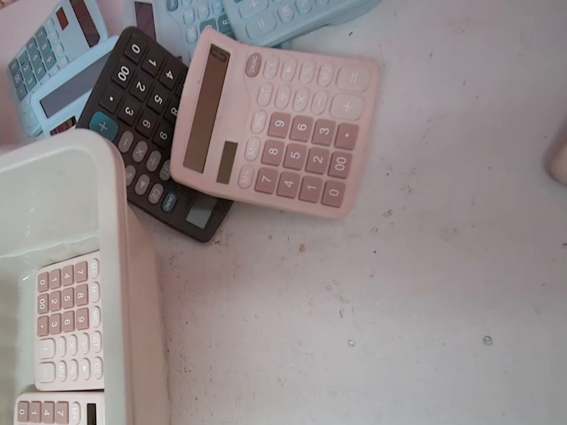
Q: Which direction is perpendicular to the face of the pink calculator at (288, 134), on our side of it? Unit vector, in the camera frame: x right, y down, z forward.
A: (0.25, -0.28, -0.93)
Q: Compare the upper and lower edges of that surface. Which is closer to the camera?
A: The lower edge.
